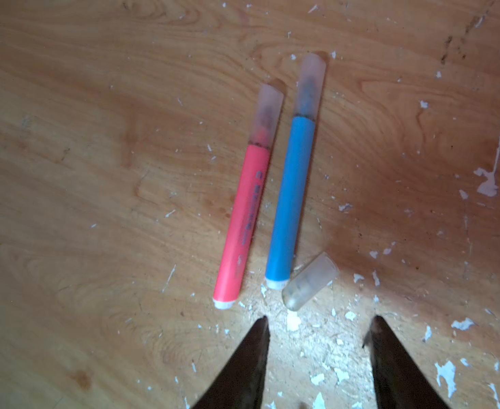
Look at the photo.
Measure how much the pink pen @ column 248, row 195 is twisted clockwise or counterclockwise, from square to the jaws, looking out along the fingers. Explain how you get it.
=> Ends: upper column 273, row 87; lower column 222, row 309
Axis, lower to upper (right, down, forward): (0.22, -0.97, -0.10)
Fingers: (0.25, -0.47, 0.85)
Result: 15° clockwise
